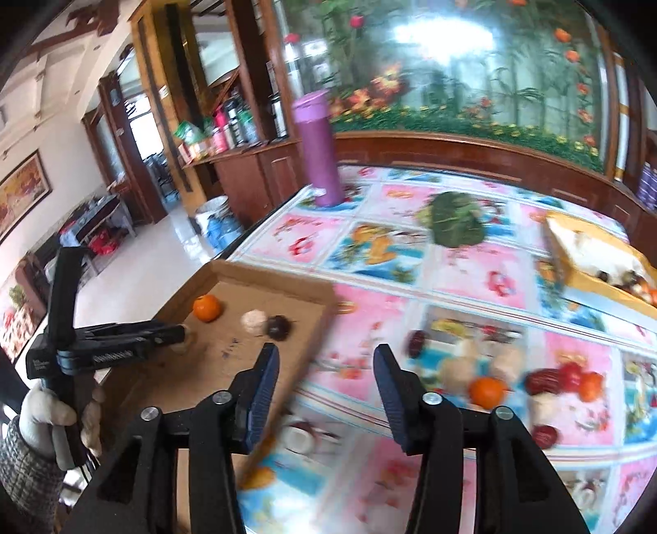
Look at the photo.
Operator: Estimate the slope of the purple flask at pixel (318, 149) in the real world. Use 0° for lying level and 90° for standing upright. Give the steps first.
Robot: Ends: upper (304, 93); lower (331, 206)
Axis, lower to upper (right, down, forward): [-0.20, -0.76, -0.62]
Up: [-0.16, -0.76, -0.63]
Result: 88°.
